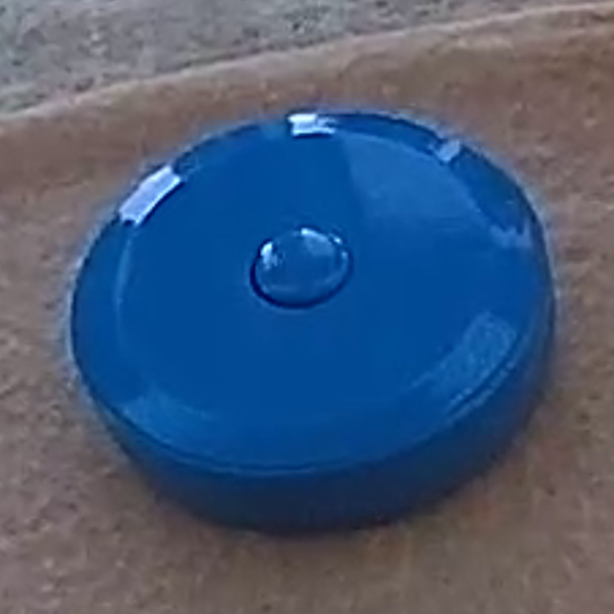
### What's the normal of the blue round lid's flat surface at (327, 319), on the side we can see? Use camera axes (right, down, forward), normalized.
(-0.17, -0.57, -0.80)

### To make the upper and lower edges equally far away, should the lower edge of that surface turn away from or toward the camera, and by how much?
turn it 35° away from the camera

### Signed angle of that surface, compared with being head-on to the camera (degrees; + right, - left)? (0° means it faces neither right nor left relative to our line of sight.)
-11

